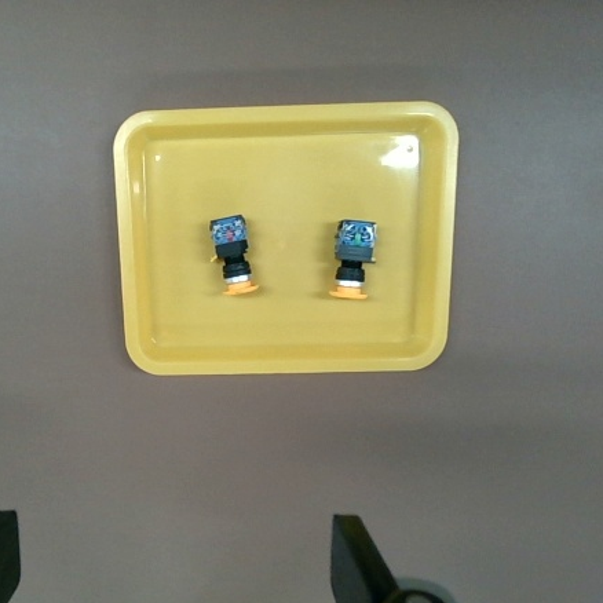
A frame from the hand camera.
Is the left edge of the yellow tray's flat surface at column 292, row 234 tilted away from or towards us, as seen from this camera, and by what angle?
6 deg towards us
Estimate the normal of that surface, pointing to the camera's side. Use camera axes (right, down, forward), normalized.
x=0.11, y=0.14, z=-0.98
